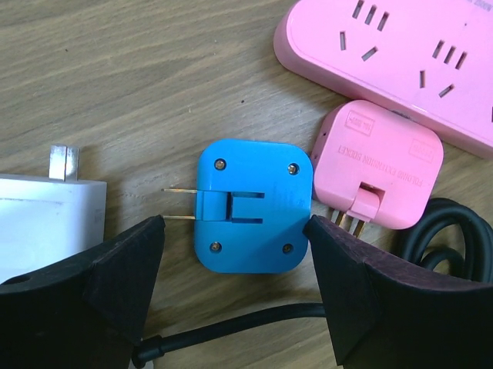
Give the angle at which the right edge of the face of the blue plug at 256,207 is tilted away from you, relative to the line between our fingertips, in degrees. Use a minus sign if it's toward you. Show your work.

Normal (right, down, forward): [0.10, 0.06, -0.99]
Line between the fingertips: [1.00, -0.01, -0.01]
Result: 6

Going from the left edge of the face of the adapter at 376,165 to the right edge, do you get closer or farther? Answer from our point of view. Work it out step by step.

Normal (right, down, forward): [0.09, 0.07, -0.99]
Result: farther

